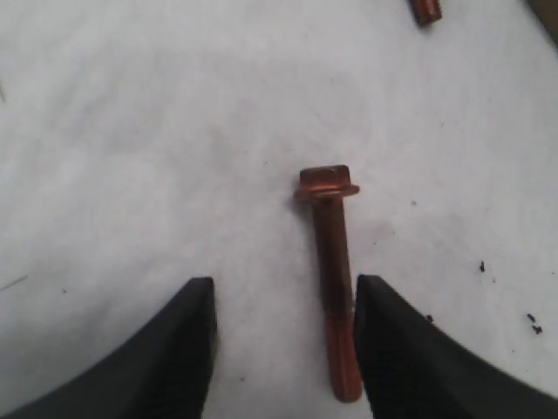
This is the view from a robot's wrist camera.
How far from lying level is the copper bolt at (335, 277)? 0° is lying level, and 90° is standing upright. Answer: 5 degrees
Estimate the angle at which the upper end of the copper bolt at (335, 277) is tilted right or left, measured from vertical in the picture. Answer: 5 degrees left
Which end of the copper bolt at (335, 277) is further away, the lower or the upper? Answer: lower
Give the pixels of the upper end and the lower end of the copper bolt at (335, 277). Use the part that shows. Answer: (325, 166) and (346, 402)
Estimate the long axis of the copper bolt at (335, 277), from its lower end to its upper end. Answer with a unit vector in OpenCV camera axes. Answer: (-0.10, -0.99, -0.10)
